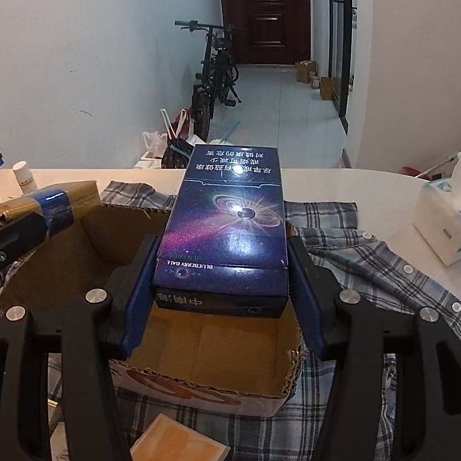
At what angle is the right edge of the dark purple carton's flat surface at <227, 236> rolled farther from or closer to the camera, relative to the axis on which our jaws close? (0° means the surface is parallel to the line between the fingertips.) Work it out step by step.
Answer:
Normal (right, down, forward): (0.02, -0.65, -0.76)
Line between the fingertips: (1.00, 0.00, 0.04)
Result: Closer by 1 degree
